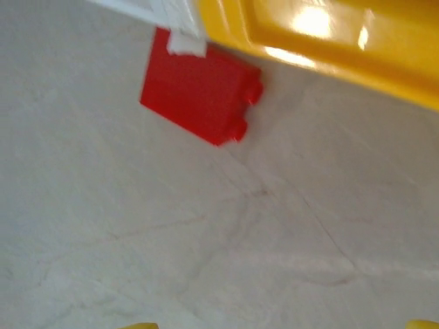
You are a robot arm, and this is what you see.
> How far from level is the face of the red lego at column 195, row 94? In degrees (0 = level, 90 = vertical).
1 deg
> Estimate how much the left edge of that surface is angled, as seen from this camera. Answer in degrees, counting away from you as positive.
30
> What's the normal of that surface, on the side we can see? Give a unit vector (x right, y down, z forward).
[-0.44, 0.28, -0.85]
